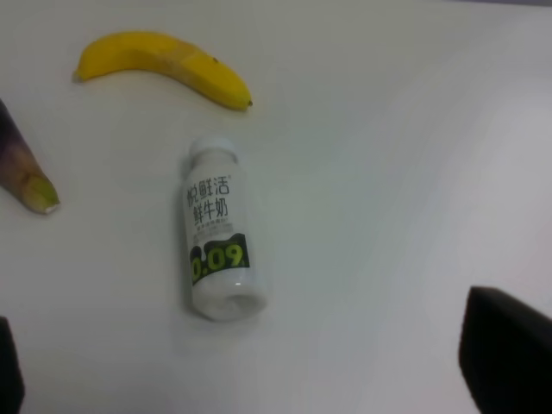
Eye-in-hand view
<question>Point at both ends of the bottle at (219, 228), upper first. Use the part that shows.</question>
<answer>(213, 136) and (225, 320)</answer>
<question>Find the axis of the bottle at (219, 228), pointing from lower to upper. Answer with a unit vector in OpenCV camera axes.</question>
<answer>(-0.11, -0.82, 0.55)</answer>
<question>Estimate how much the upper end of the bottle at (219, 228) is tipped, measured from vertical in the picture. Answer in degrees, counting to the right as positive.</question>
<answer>-4</answer>
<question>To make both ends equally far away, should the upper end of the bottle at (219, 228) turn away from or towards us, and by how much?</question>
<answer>Turn it 33 degrees towards us</answer>
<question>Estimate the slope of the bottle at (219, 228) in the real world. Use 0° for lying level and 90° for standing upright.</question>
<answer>1 degree</answer>
